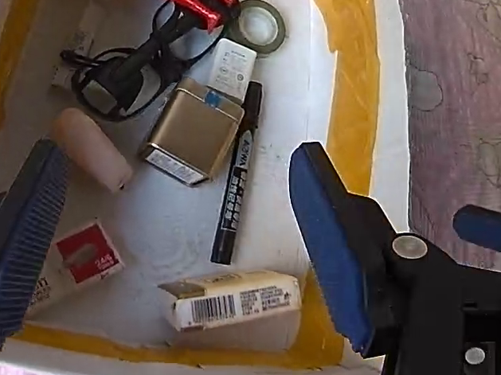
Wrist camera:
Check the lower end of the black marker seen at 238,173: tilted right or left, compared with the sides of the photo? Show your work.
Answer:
Ends: lower 218,263; upper 256,82
Result: left
